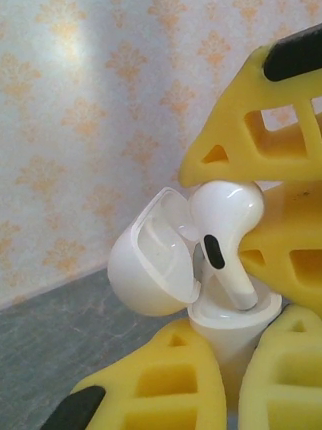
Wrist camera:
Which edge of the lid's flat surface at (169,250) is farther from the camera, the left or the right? right
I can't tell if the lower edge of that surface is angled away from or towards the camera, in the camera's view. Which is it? towards
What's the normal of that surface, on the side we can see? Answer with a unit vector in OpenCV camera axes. x=0.67, y=-0.62, z=-0.42
